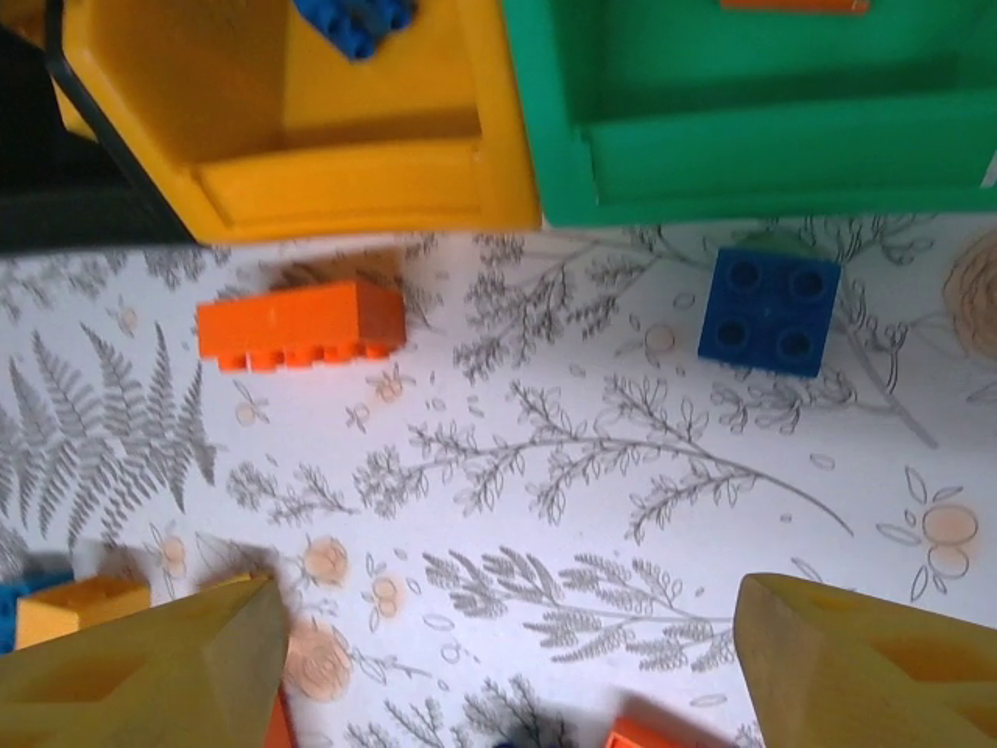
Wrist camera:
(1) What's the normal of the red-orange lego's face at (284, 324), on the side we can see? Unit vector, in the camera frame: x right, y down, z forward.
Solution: x=-0.31, y=0.04, z=-0.95
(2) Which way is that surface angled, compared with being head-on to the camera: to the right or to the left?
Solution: to the left
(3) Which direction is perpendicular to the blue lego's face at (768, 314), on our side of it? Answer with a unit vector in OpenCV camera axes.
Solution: x=-0.34, y=0.00, z=-0.94
